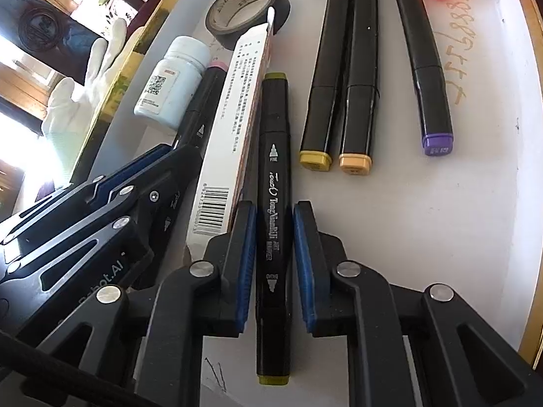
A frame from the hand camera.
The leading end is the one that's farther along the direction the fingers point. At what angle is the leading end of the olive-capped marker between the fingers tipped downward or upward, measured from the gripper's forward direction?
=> 45° upward
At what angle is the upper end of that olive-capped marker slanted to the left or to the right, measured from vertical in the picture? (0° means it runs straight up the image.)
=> 0°
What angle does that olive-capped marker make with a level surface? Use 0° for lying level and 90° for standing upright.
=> 3°
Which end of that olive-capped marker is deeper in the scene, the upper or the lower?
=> The upper end
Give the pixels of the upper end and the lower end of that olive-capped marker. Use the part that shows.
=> (274, 72) and (274, 386)
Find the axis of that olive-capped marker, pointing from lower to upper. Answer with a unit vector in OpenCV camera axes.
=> [0.00, -0.95, 0.31]
